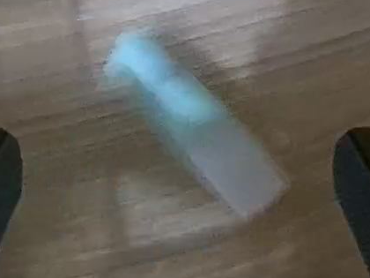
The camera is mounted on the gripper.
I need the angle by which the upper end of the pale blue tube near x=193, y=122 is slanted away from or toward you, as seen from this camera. 14° away from me
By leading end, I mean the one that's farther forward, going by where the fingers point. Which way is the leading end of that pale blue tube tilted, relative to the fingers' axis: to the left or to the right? To the left
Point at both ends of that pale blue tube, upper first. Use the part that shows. x=118, y=35 and x=268, y=207
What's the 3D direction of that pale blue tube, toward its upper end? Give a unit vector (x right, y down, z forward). (-0.63, -0.75, 0.21)
